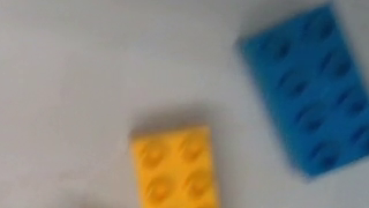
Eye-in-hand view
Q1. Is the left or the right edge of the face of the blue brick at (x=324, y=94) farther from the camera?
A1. the right edge

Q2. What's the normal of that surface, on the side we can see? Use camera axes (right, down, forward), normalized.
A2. x=0.14, y=0.11, z=-0.98

